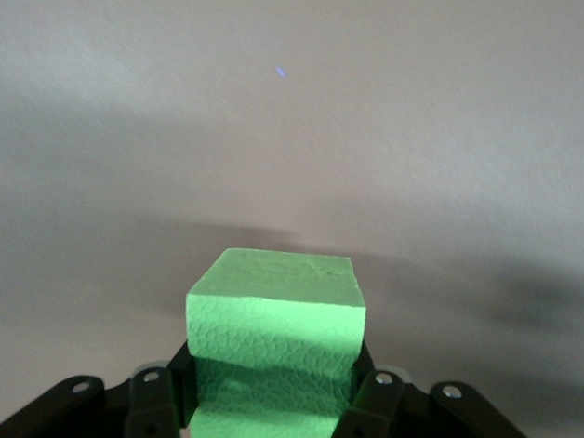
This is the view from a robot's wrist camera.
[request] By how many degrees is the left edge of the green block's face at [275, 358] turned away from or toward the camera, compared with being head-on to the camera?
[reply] 7 deg away
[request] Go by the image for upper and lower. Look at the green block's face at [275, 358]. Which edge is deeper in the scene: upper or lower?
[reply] Lower
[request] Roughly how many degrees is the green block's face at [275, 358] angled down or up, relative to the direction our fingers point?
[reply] 8 deg down
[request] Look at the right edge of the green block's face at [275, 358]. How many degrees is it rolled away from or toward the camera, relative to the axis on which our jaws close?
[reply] 3 deg toward
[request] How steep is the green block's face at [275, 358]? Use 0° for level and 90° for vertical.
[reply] 4 deg
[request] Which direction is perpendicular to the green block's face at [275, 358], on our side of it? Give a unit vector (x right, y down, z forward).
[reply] (-0.07, 0.22, -0.97)
